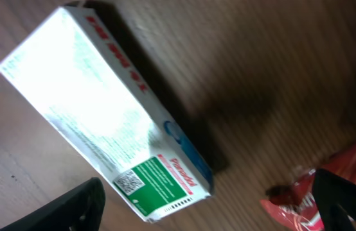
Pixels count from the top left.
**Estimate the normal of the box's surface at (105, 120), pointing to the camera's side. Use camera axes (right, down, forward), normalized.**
[-0.18, 0.37, -0.91]

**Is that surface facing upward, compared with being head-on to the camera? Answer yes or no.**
No.

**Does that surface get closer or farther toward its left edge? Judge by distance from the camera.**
Farther.

